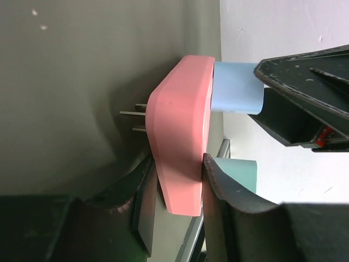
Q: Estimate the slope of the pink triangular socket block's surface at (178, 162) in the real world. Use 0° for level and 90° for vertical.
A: 79 degrees
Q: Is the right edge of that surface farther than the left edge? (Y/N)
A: N
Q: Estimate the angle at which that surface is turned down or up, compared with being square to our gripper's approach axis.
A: 4 degrees up
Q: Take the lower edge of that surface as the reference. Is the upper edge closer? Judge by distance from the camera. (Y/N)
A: Y
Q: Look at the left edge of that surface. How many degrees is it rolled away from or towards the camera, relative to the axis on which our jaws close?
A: 7 degrees away
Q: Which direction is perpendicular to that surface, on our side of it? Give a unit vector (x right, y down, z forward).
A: (-0.14, 0.71, -0.69)
